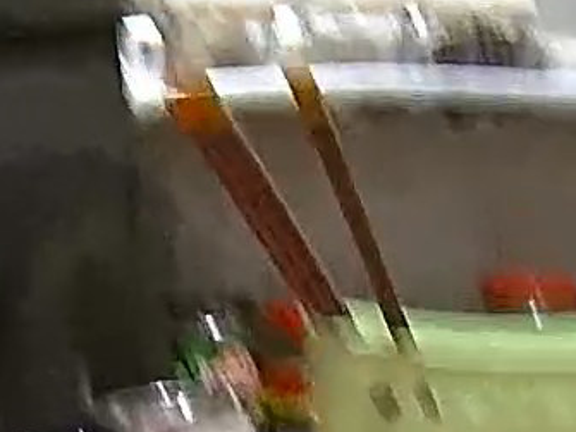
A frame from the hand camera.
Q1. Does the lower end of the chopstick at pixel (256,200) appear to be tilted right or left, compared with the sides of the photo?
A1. right

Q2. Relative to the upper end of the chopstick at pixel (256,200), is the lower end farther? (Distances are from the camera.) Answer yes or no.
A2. yes

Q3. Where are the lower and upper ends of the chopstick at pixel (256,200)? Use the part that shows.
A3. (330,320) and (181,84)

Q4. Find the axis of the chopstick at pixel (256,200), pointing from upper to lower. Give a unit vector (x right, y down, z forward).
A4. x=0.43, y=0.78, z=0.45

